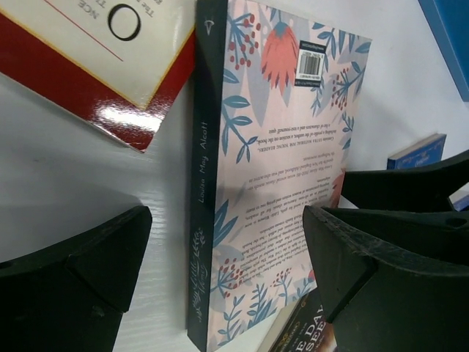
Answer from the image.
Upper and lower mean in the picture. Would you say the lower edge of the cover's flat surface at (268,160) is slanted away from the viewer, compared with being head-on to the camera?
yes
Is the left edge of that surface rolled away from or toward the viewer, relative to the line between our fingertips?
toward
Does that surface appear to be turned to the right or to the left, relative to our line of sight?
right
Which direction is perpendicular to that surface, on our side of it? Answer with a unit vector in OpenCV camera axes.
x=0.65, y=0.29, z=-0.70
